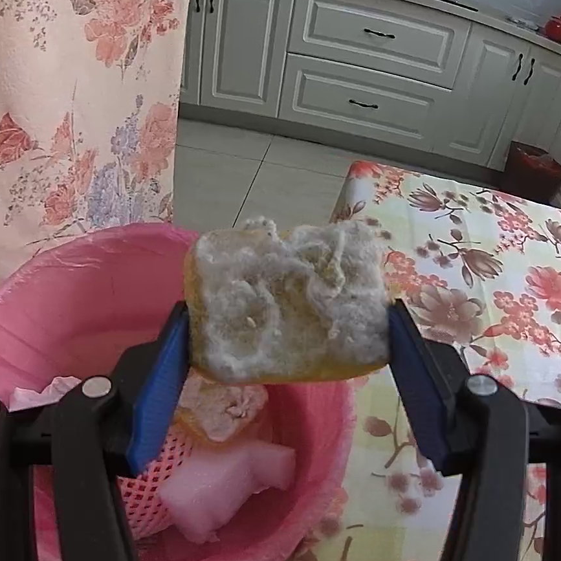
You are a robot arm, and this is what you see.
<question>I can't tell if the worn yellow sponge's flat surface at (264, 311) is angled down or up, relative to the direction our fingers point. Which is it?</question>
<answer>Up.</answer>
